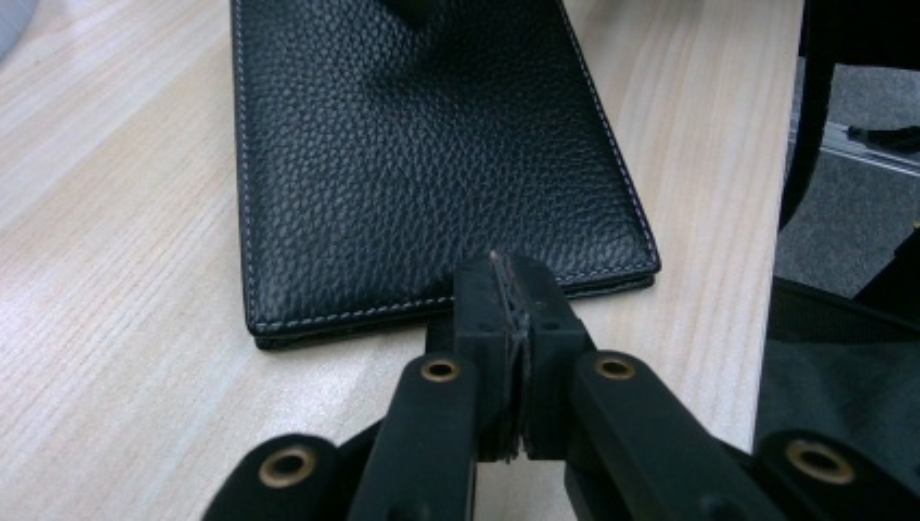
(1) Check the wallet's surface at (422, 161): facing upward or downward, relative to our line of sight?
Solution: Up
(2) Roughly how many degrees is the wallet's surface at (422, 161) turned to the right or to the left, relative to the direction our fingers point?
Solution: Right by 5 degrees
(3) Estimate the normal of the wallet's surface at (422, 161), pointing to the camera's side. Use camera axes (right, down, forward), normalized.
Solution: x=0.07, y=-0.40, z=-0.91
